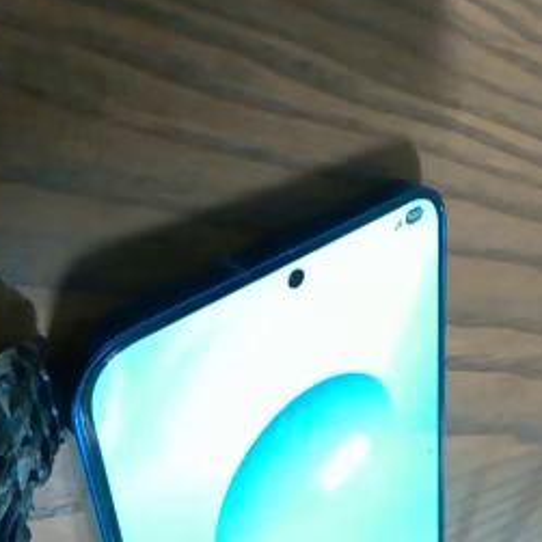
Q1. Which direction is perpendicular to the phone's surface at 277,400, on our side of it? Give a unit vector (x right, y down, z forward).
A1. x=0.59, y=0.30, z=-0.75

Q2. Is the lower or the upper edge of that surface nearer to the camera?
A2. upper

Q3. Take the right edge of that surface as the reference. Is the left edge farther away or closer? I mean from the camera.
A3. closer

